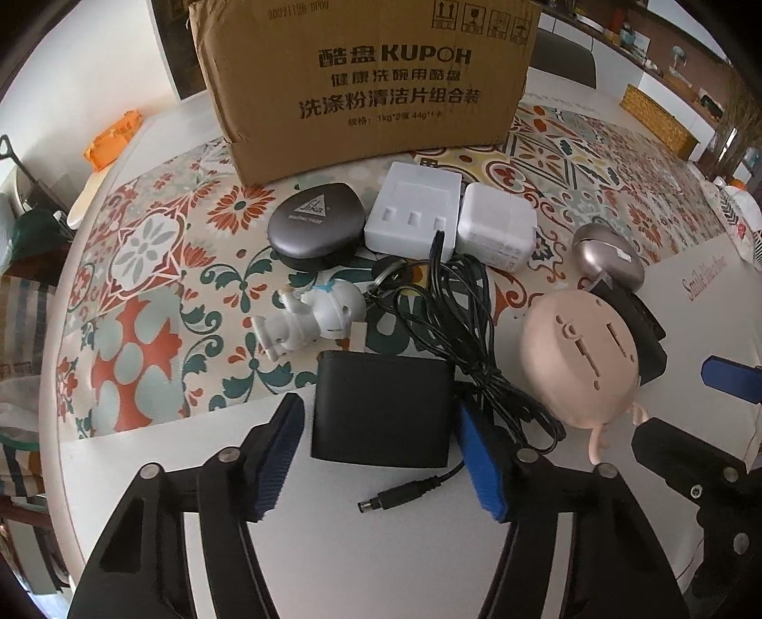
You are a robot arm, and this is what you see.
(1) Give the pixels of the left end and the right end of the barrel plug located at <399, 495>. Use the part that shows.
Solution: <358, 509> and <439, 479>
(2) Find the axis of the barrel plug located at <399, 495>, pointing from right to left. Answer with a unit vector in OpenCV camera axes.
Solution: (-0.93, 0.36, -0.09)
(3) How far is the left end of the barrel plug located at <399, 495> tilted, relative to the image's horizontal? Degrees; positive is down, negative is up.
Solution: 20
